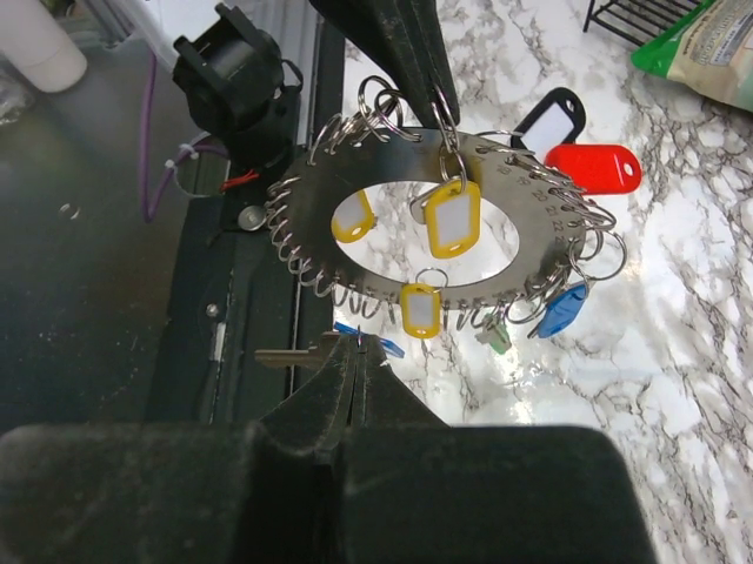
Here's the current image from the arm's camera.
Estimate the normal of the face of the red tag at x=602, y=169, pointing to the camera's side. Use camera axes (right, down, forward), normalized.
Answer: (0.30, -0.22, -0.93)
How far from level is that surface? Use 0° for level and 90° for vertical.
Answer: 30°
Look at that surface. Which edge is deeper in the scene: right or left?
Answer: The right edge
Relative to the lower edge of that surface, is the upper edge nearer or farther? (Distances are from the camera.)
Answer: Farther
